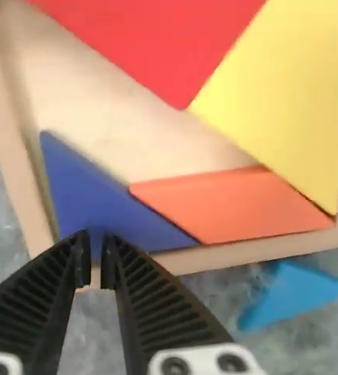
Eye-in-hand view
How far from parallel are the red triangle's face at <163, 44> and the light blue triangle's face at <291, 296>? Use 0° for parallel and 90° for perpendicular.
5 deg.
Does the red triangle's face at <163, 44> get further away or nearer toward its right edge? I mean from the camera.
Further away.
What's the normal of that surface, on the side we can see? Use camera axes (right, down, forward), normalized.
x=0.20, y=0.40, z=-0.90
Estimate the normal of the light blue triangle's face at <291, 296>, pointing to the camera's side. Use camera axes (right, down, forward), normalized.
x=0.14, y=0.33, z=-0.93
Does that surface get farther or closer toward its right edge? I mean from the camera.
Farther.
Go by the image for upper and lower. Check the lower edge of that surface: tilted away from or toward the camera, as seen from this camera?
Away.
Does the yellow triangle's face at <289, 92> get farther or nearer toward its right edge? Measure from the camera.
Farther.
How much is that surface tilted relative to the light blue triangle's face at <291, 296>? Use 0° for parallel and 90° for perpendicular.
7 deg.
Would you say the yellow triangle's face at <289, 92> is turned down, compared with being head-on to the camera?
Yep.
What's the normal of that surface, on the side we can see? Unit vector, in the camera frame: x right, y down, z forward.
x=0.23, y=0.40, z=-0.89
